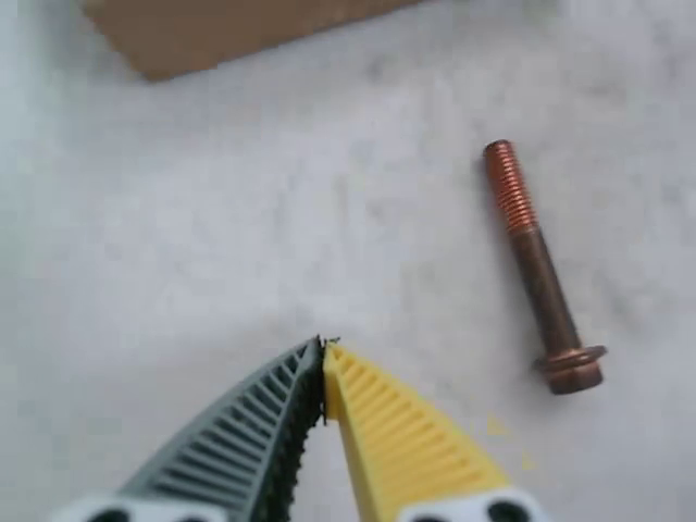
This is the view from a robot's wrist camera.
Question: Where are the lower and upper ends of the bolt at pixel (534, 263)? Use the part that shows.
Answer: (580, 391) and (491, 143)

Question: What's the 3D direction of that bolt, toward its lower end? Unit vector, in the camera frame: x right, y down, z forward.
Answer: x=0.25, y=0.94, z=-0.23

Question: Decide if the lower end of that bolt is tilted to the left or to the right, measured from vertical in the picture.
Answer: Right

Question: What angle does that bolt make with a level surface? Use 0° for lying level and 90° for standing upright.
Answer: 4°

